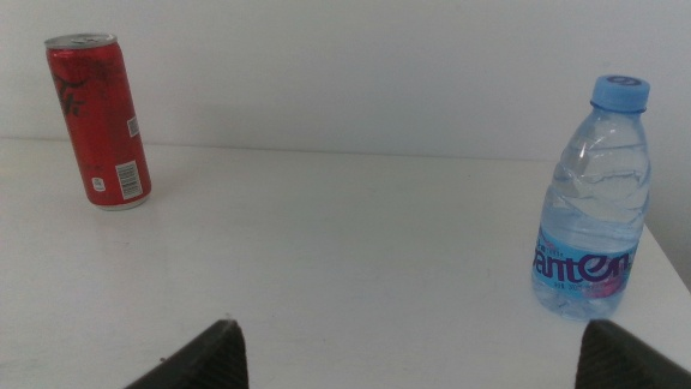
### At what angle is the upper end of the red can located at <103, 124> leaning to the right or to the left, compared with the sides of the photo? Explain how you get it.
Ends: upper <79, 33>; lower <126, 208>
Result: 15 degrees to the left

